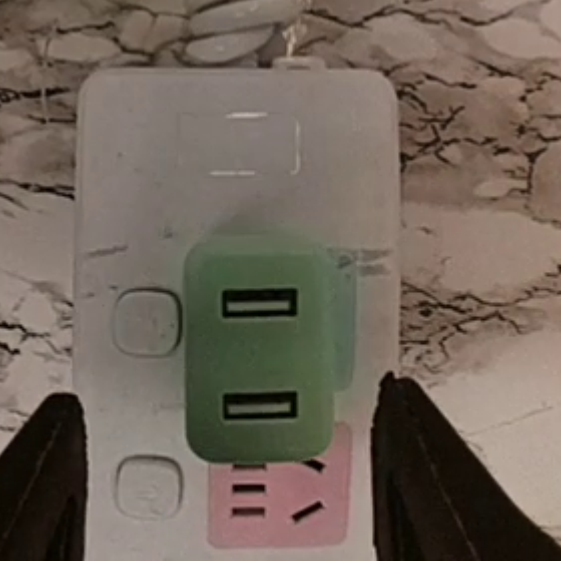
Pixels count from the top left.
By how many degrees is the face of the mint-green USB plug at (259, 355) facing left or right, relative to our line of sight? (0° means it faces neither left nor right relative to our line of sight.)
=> Right by 3 degrees
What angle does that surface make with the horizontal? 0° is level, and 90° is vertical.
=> 1 degree
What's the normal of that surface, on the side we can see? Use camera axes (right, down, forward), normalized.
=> x=0.07, y=0.06, z=-1.00
